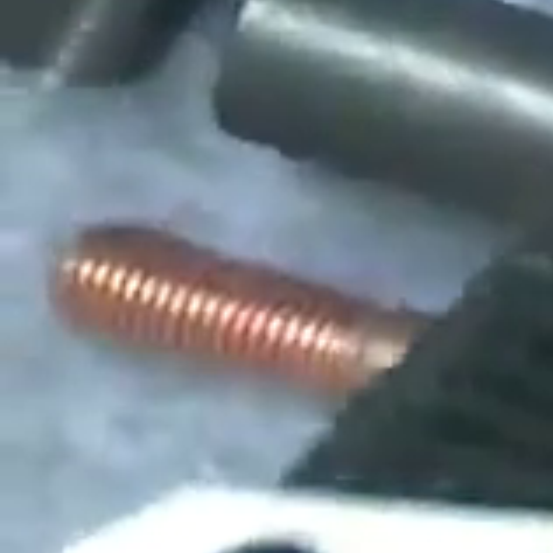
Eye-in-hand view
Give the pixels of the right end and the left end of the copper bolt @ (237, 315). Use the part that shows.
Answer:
(405, 366) and (60, 259)
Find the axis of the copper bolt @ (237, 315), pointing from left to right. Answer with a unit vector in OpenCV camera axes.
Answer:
[0.86, 0.34, -0.38]
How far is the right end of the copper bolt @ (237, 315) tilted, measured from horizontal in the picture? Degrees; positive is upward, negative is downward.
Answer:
-17
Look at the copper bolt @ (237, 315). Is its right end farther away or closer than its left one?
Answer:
closer
